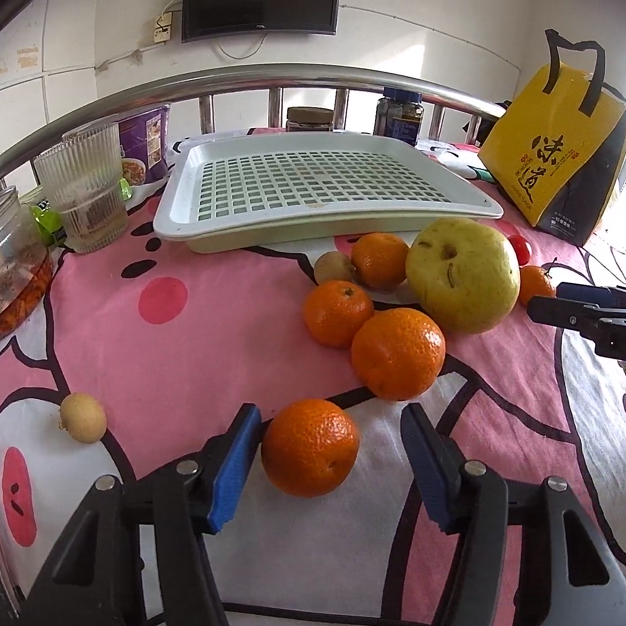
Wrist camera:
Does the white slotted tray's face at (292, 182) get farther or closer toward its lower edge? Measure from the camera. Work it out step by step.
Normal (right, down, forward): [0.04, -0.68, -0.73]
Result: Closer
